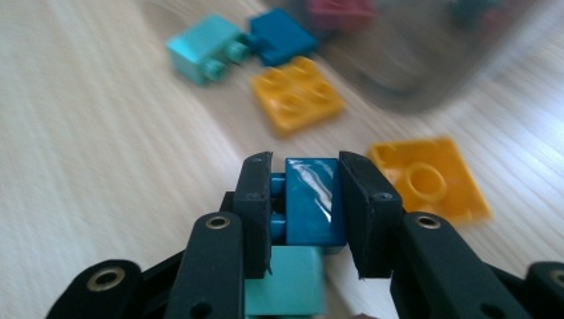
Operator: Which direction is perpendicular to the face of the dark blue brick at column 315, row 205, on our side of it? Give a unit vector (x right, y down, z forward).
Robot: x=0.11, y=-0.52, z=-0.85
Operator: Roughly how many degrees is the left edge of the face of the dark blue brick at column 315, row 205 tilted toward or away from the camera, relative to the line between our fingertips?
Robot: toward by 6°
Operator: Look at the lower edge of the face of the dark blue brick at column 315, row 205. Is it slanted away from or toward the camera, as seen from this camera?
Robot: toward
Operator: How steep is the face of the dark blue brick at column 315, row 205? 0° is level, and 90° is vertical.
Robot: 4°
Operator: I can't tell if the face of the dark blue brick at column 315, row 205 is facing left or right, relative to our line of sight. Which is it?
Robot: right
